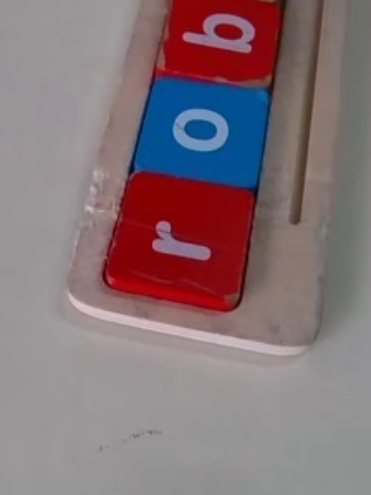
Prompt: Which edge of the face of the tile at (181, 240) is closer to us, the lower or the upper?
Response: The lower edge.

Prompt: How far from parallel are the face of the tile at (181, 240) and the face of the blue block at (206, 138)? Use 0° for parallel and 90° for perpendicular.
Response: 1°.

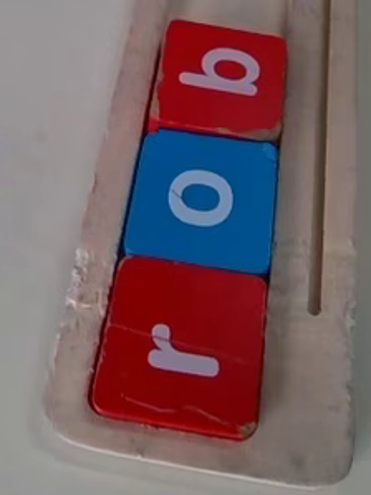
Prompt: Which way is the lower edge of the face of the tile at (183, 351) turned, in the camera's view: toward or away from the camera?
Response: Toward.

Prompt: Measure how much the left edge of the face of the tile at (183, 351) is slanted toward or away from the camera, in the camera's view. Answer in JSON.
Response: {"direction": "toward", "degrees": 3}

